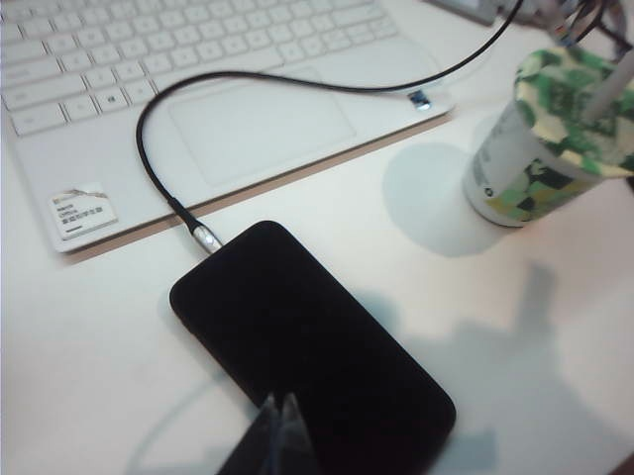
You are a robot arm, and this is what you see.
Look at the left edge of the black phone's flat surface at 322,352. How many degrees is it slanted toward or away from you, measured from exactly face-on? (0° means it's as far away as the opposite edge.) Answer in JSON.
{"direction": "toward", "degrees": 13}
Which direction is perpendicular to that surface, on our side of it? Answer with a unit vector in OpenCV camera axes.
(0.20, -0.39, -0.90)
